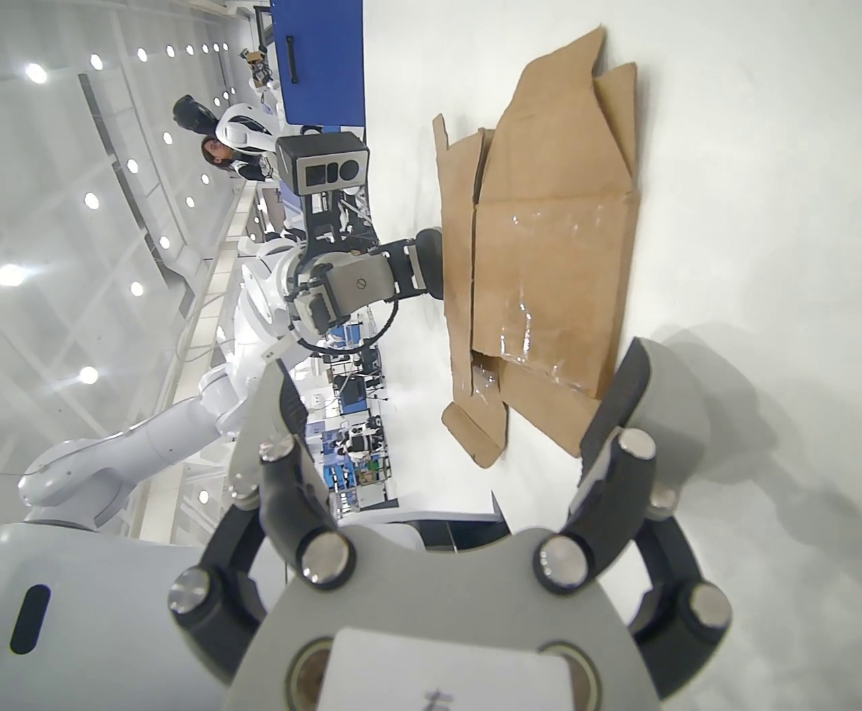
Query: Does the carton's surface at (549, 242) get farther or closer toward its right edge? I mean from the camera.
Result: closer
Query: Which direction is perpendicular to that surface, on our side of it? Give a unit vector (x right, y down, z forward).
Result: (-0.91, 0.17, -0.38)
